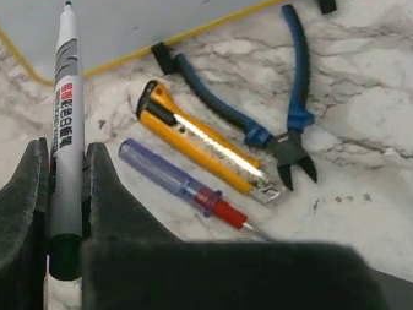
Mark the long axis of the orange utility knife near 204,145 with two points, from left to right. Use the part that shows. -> 137,96 and 275,199
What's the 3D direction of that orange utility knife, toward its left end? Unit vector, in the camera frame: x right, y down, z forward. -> (-0.77, -0.58, 0.26)
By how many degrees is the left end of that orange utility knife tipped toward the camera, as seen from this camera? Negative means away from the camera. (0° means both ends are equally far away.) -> -17
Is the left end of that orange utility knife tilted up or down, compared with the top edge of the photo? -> up
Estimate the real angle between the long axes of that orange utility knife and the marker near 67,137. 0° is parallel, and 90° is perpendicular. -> 42°
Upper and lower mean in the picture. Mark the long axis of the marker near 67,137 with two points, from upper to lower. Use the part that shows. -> 69,1 and 65,280
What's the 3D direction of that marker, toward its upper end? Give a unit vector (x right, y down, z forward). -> (-0.21, -0.68, 0.70)
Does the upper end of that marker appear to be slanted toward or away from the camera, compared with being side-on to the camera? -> away
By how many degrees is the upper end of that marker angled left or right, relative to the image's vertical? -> 1° right
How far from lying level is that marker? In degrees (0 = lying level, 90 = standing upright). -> 29°
